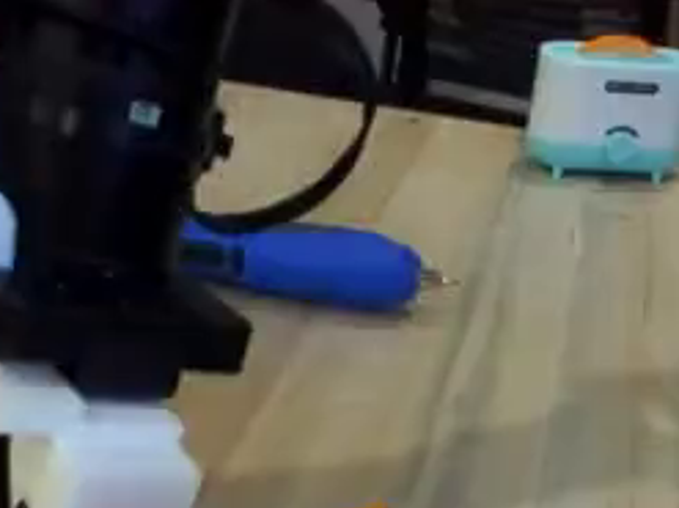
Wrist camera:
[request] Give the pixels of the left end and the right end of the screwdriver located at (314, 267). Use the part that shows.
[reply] (181, 255) and (444, 278)
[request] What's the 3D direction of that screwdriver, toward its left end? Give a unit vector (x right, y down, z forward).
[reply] [-0.99, -0.08, 0.13]
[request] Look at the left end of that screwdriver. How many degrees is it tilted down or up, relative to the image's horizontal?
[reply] up by 5°
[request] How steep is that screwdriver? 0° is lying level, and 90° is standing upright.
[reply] 2°
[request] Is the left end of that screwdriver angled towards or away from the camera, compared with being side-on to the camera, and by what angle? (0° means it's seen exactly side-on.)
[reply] away by 9°
